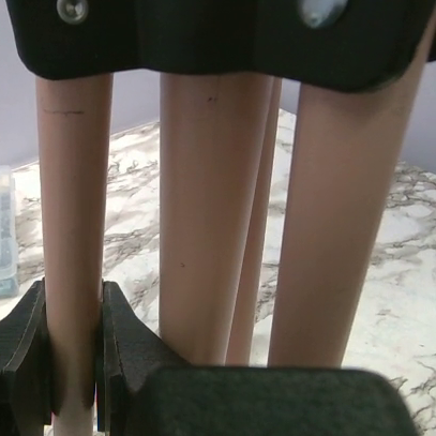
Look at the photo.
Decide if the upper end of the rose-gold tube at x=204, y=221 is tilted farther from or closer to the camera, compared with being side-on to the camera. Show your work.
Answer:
Ends: upper x=216, y=74; lower x=191, y=363
Axis, lower to upper (right, down, forward): x=0.08, y=-0.89, z=-0.44
Result: closer
